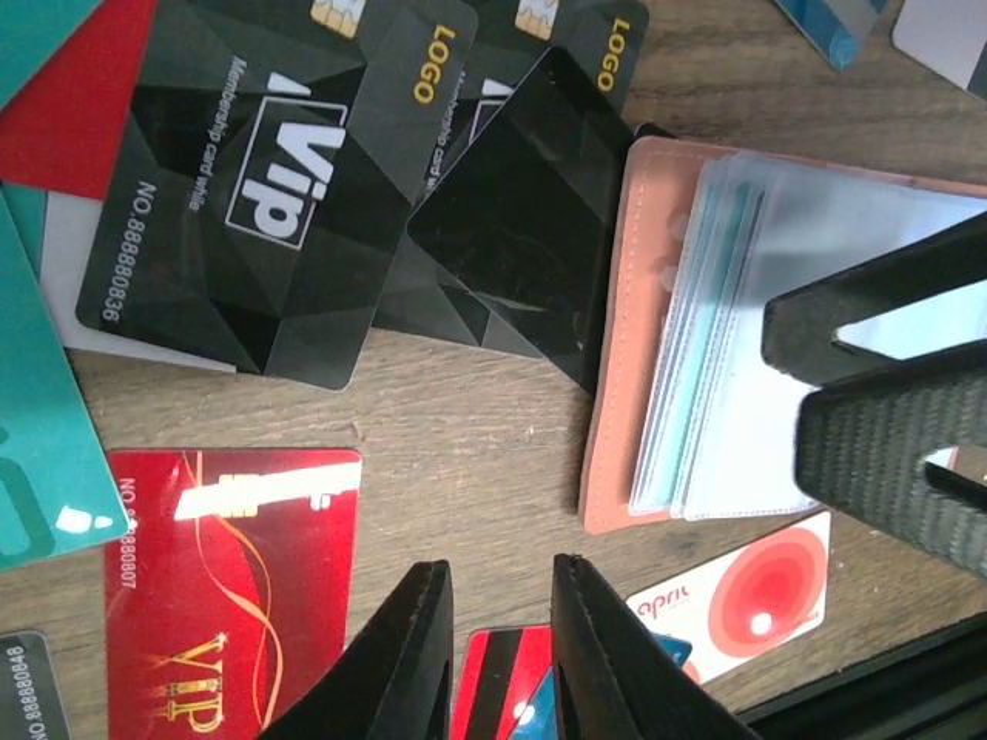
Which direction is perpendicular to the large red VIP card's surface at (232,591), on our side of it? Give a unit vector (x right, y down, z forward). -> x=0.35, y=0.29, z=-0.89
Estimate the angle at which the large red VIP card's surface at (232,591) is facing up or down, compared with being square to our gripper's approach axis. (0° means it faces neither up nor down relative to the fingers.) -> up by 6 deg
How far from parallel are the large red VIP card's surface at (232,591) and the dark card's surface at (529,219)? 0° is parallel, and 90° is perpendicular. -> 0 deg
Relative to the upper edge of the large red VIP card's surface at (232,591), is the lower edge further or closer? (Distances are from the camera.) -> further
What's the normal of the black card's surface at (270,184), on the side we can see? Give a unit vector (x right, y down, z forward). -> x=0.36, y=0.30, z=-0.89
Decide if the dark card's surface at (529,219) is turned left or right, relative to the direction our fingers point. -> right
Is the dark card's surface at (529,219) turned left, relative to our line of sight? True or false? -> false
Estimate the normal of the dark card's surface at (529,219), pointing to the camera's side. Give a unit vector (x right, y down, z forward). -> x=0.35, y=0.30, z=-0.89
